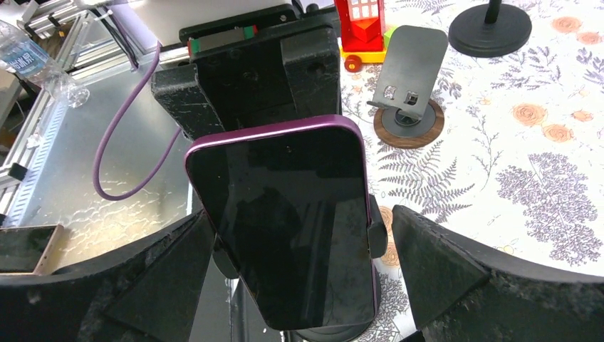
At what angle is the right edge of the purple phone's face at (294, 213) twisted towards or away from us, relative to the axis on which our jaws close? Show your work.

Normal (right, down, forward): x=0.01, y=0.55, z=-0.84
Line between the fingertips: x=1.00, y=-0.01, z=-0.02
Result: 1° away from us

